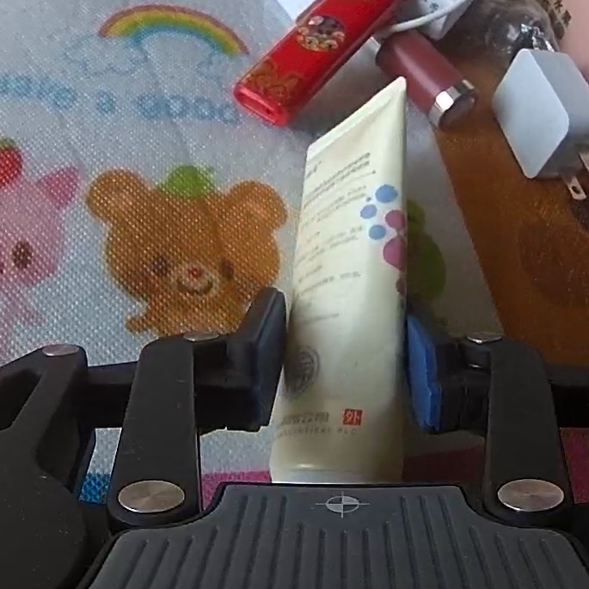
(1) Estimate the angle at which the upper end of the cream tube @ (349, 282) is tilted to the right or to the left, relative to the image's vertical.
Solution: right by 4°
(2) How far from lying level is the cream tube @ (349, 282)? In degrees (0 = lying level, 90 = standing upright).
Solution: 4°
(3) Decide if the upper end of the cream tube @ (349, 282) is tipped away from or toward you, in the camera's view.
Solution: away
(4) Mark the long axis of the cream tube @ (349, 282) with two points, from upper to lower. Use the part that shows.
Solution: (362, 75) and (336, 488)
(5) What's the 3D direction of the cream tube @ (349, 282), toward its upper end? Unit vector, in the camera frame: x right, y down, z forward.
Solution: x=0.10, y=-0.89, z=0.45
